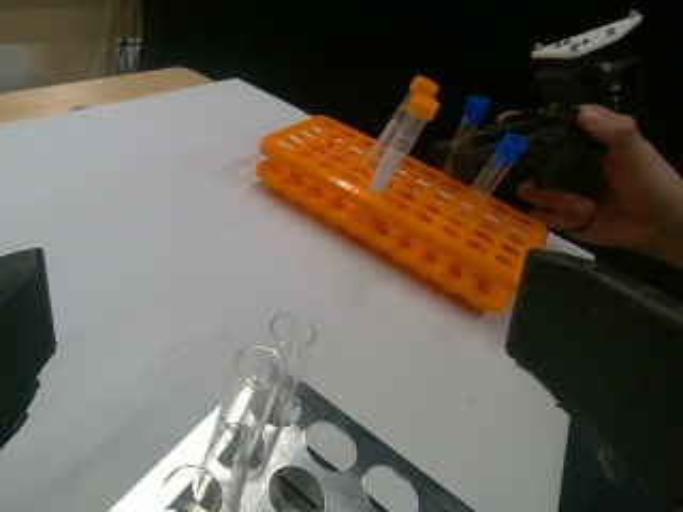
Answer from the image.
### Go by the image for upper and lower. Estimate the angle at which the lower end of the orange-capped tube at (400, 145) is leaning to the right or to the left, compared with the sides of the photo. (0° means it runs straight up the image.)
29 deg to the left

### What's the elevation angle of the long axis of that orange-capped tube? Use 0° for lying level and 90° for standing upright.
86 deg

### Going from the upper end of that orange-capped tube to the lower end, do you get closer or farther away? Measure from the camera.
farther away

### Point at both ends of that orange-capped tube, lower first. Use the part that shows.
(374, 191) and (428, 95)

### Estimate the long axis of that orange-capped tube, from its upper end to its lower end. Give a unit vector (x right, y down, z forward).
[-0.40, 0.72, 0.57]

